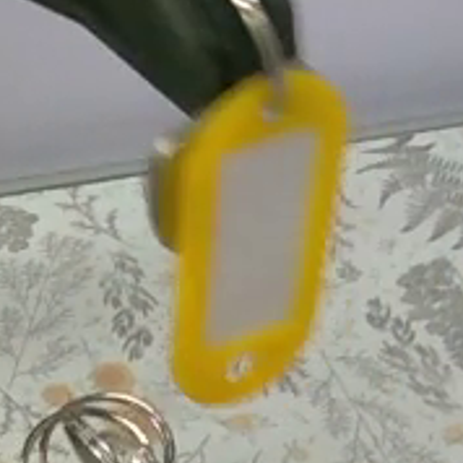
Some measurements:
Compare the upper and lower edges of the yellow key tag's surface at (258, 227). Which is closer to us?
The upper edge
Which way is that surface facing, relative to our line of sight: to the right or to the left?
To the right
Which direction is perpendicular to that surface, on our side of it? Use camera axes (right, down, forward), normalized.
[0.51, 0.41, -0.76]
